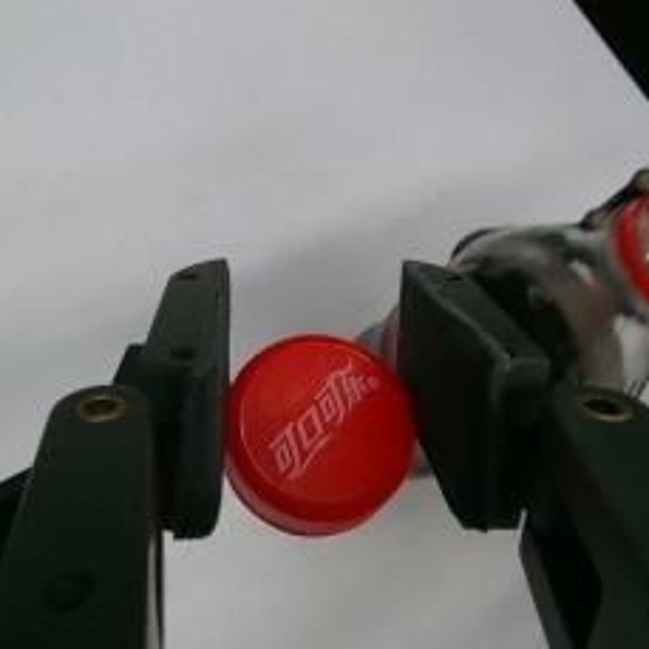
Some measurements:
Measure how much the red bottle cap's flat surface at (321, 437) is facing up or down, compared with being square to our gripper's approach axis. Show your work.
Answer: Normal (right, down, forward): (0.23, -0.32, -0.92)
Fingers: (-0.08, -0.32, 0.94)
Result: up by 38°
